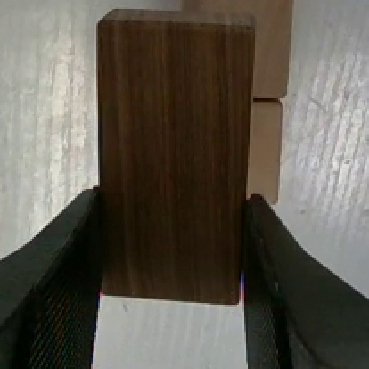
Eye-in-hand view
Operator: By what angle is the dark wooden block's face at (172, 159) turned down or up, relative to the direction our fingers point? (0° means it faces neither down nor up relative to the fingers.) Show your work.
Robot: Normal (right, down, forward): x=-0.12, y=0.36, z=-0.93
Fingers: x=0.03, y=-0.82, z=0.57
Result: 34 deg up
